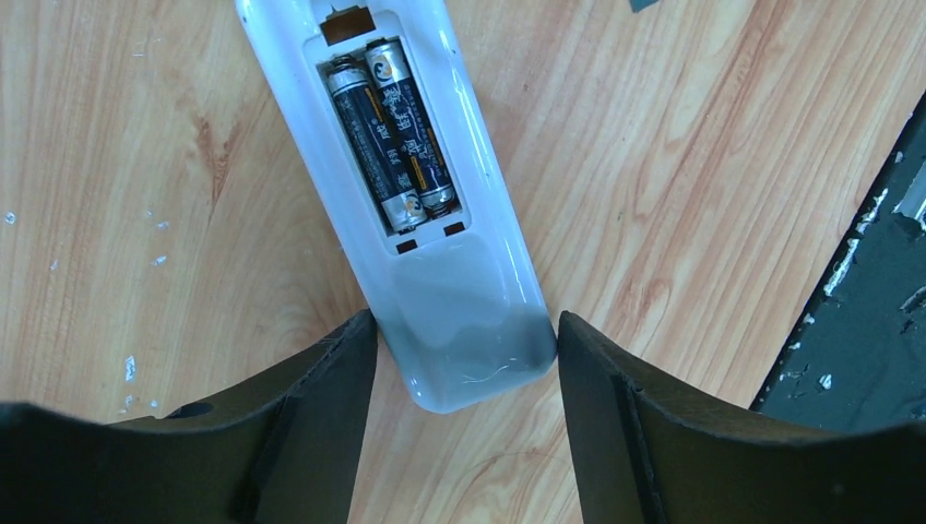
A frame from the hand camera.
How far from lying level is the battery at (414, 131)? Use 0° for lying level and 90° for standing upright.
1 deg
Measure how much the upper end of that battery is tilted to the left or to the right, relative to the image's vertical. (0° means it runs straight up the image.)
left by 21 deg
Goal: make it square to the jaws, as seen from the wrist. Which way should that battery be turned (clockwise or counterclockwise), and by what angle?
turn it CW by 24 deg
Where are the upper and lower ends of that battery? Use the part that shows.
(379, 39) and (446, 214)
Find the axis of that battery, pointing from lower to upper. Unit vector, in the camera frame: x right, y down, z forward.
(-0.34, -0.90, -0.28)
